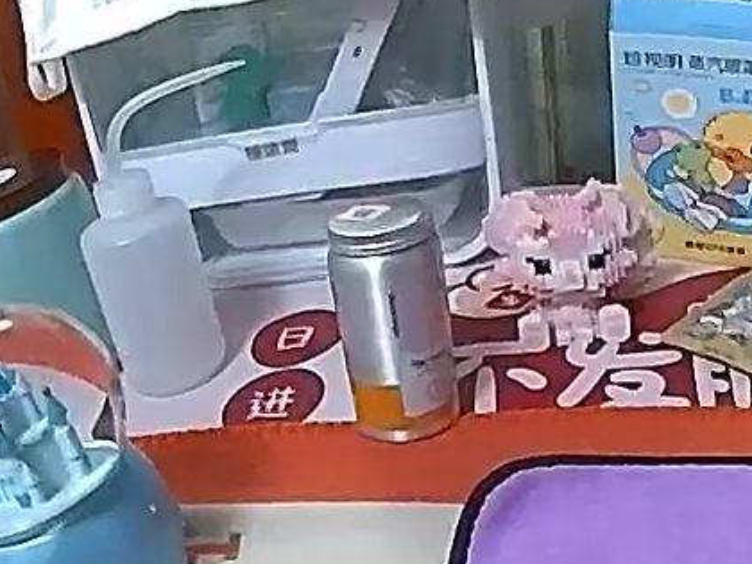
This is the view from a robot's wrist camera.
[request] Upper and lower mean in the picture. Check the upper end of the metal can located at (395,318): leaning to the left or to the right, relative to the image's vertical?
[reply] Left.
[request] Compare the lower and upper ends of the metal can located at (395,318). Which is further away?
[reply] Lower.
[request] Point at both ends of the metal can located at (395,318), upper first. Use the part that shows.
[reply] (377,198) and (415,439)
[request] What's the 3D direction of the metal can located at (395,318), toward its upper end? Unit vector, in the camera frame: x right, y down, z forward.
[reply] (-0.16, -0.92, -0.35)
